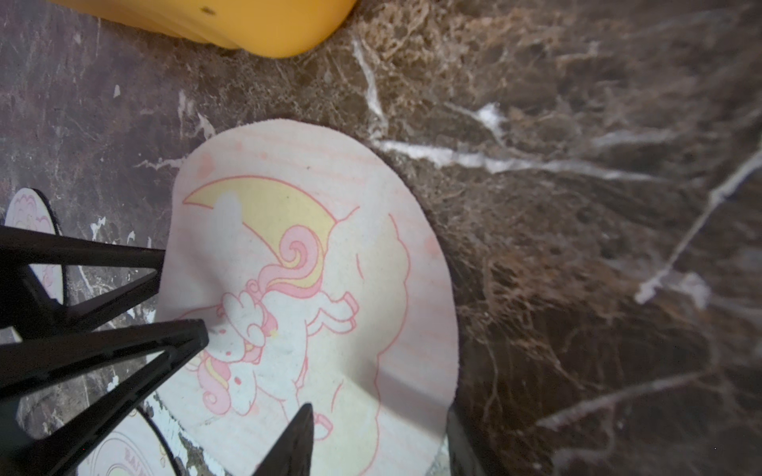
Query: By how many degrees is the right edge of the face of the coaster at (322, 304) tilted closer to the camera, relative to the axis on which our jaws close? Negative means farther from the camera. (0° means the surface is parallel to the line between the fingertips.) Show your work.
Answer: Normal (right, down, forward): (-0.39, 0.04, -0.92)
Line between the fingertips: (1.00, 0.01, 0.01)
Result: 24
